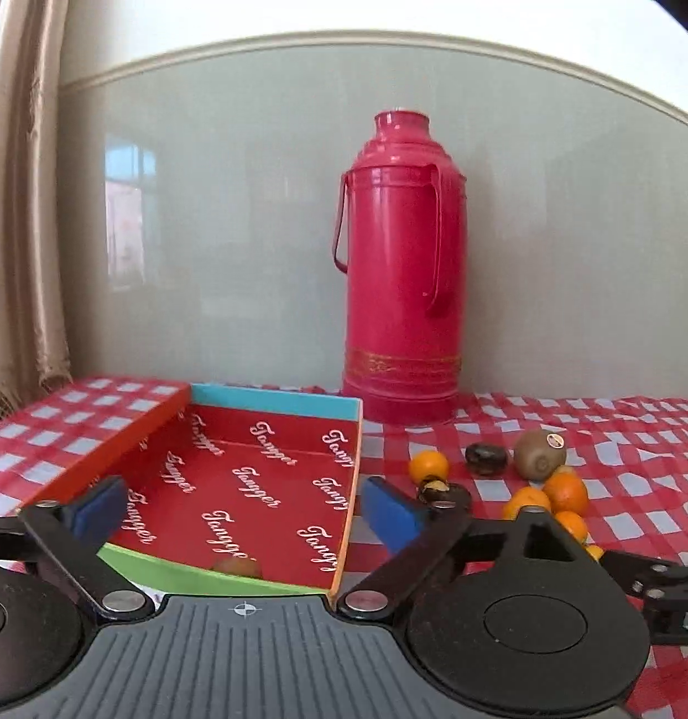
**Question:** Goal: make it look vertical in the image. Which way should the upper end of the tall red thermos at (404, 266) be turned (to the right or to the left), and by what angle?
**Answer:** turn it to the right by 1°

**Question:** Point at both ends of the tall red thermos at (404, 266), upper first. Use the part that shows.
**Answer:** (394, 110) and (398, 424)

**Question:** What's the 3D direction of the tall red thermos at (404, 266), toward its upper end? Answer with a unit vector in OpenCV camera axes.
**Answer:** x=0.02, y=-0.97, z=-0.24

